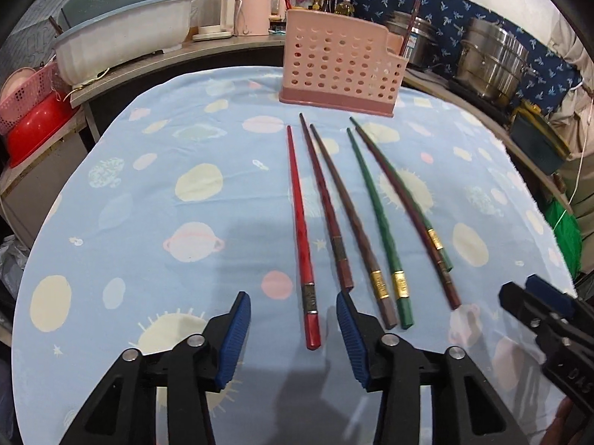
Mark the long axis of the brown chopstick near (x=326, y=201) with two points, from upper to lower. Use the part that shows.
(x=300, y=113) and (x=348, y=291)
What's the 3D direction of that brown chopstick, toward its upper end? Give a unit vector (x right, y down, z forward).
[-0.11, -0.78, 0.62]
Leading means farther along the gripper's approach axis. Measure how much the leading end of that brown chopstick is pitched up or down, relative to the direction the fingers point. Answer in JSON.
{"direction": "up", "degrees": 39}
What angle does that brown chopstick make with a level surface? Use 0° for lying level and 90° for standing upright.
1°.
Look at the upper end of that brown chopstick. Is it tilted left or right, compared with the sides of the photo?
Left.
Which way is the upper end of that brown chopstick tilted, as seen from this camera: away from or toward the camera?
Away.
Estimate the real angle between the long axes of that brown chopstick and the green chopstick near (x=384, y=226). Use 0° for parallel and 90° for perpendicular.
5°.
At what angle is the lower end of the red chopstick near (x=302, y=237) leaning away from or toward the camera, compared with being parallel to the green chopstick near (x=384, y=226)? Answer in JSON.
{"direction": "none", "degrees": 0}
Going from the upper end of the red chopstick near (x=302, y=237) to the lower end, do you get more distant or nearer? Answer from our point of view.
Nearer.
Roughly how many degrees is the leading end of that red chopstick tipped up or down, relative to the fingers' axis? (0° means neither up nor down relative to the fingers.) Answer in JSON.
{"direction": "up", "degrees": 38}
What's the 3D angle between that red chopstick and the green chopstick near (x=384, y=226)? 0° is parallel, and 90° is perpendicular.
3°.
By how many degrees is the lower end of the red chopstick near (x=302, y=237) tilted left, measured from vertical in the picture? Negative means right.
-7
